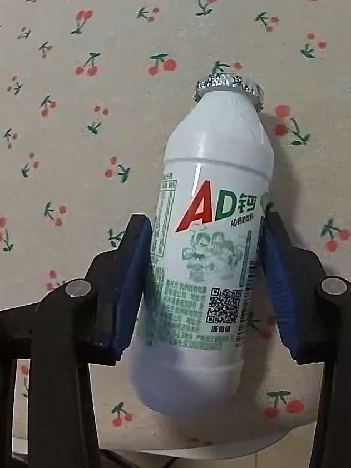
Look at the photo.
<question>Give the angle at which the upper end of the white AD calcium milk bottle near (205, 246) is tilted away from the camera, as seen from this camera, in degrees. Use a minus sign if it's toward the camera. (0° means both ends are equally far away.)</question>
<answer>-6</answer>
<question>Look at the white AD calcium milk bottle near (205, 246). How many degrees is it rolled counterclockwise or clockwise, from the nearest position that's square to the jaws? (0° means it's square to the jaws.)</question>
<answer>8 degrees clockwise</answer>
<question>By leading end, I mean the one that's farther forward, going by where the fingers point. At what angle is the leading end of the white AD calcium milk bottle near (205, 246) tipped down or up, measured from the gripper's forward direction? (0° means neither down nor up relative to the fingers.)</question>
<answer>61 degrees up</answer>
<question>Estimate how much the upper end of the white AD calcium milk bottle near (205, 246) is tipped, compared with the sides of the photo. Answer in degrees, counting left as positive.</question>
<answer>-7</answer>
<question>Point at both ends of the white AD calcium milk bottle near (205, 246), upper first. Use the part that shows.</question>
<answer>(226, 73) and (182, 416)</answer>
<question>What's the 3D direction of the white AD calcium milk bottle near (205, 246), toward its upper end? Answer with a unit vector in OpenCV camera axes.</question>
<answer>(0.13, -0.99, -0.05)</answer>
